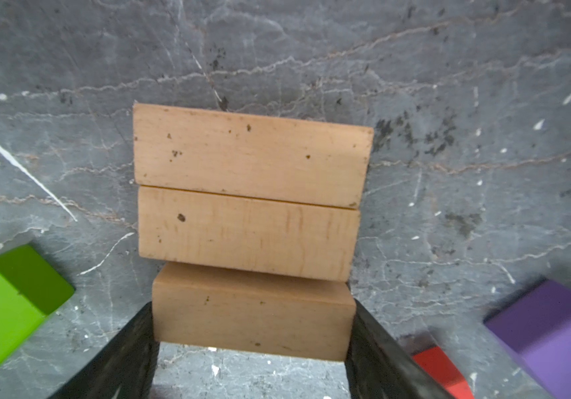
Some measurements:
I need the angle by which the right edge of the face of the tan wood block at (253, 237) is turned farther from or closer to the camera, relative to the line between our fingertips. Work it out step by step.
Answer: Normal (right, down, forward): x=0.10, y=0.26, z=-0.96
Line between the fingertips: x=0.99, y=-0.01, z=0.16
Result: 4 deg closer to the camera.
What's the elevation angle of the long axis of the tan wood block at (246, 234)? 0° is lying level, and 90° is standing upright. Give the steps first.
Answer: Ends: left (133, 218); right (359, 249)
Axis, right to left (right, down, forward): x=-0.98, y=-0.12, z=-0.13
Up: x=0.09, y=0.26, z=-0.96
Result: 0 deg.
